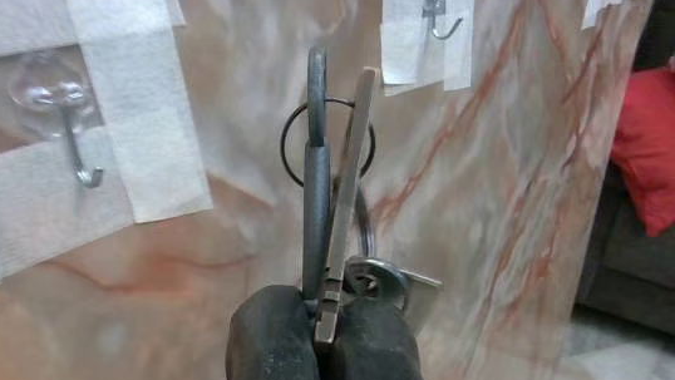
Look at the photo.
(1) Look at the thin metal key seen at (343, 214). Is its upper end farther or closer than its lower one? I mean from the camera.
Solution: farther
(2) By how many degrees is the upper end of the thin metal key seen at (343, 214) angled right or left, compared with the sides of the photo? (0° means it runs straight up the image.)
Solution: right by 10°
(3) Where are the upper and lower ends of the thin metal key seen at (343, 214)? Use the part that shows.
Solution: (368, 67) and (319, 348)
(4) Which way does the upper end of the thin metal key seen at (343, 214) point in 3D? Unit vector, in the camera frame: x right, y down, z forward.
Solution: x=0.15, y=-0.89, z=0.42
